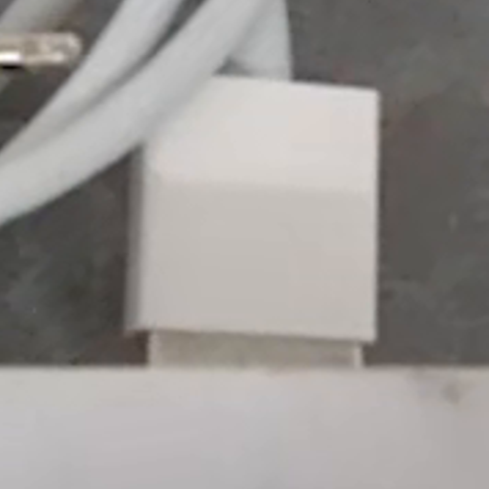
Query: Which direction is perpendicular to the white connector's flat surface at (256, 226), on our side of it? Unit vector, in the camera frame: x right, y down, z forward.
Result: x=0.10, y=-0.12, z=-0.99
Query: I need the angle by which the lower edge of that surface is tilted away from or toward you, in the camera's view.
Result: toward me by 7 degrees
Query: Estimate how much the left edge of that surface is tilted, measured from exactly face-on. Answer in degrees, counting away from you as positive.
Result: -6
